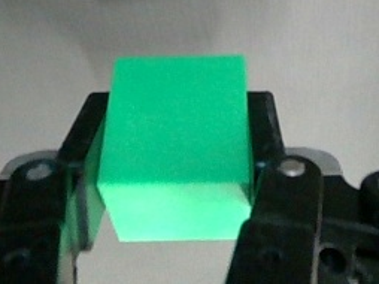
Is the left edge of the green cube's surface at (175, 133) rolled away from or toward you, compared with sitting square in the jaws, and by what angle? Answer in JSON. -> {"direction": "toward", "degrees": 1}
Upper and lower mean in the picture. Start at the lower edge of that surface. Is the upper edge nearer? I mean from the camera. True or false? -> False.
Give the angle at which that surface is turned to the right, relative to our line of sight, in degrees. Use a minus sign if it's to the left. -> -4
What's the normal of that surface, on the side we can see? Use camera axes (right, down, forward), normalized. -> (-0.04, -0.47, -0.88)
